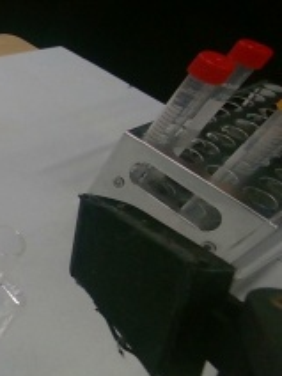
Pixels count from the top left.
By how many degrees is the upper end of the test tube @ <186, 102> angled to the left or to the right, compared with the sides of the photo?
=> 38° right.
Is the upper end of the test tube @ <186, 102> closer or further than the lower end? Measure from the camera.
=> Closer.
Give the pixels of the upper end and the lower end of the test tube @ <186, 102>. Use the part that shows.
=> <223, 55> and <154, 144>
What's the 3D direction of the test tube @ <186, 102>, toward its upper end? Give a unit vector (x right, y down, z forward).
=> (0.46, -0.65, -0.61)
